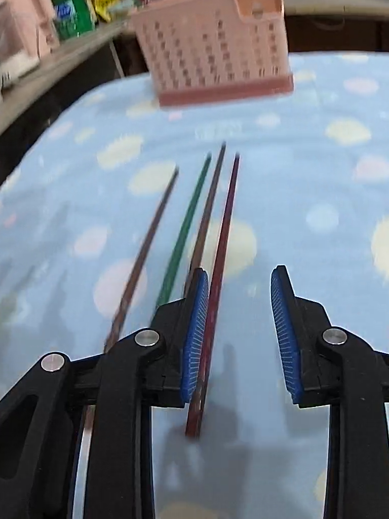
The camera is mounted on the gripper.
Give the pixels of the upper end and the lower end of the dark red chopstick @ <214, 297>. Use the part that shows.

<237, 154> and <193, 437>

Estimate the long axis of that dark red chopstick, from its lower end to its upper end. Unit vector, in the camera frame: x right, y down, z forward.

x=0.18, y=-0.83, z=0.52

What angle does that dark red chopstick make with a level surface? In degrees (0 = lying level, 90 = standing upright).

0 deg.

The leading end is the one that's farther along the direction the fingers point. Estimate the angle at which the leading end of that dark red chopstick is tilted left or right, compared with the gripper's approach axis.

Right by 6 deg.

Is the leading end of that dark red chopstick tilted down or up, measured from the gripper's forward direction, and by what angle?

Up by 31 deg.

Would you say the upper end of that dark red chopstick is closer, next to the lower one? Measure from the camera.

No.

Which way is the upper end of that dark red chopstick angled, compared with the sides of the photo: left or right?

Right.

